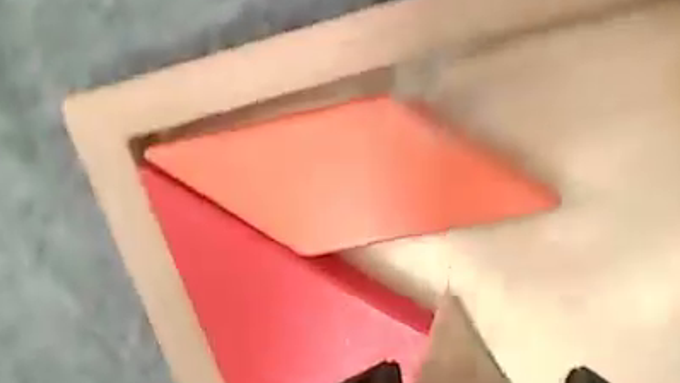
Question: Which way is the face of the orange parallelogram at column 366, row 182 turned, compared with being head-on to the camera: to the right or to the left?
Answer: left

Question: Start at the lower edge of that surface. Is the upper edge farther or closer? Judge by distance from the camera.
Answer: closer

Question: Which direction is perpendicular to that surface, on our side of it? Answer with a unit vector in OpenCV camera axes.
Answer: [-0.28, 0.33, -0.90]

